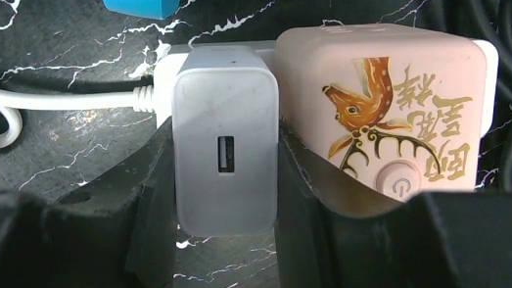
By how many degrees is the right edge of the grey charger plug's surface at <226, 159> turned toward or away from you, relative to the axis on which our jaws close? 0°
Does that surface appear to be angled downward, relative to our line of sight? Yep
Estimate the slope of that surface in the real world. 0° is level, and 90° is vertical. 8°
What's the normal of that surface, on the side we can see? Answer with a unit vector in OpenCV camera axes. (0.06, 0.30, -0.95)
